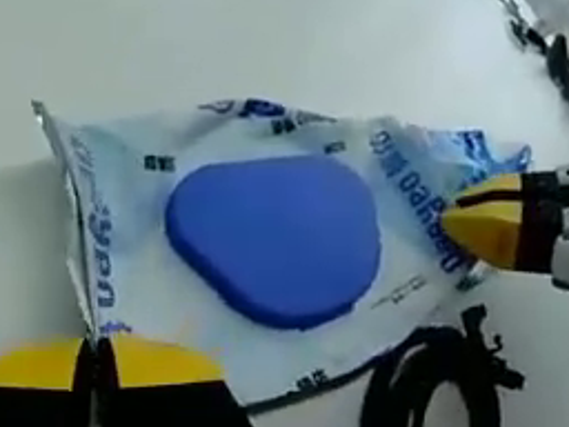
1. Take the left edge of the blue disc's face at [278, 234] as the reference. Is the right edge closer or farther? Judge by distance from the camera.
Farther.
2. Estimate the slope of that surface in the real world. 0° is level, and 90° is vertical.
1 degree.
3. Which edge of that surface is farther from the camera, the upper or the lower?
Upper.
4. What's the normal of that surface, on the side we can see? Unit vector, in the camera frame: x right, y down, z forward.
x=0.55, y=-0.47, z=-0.70
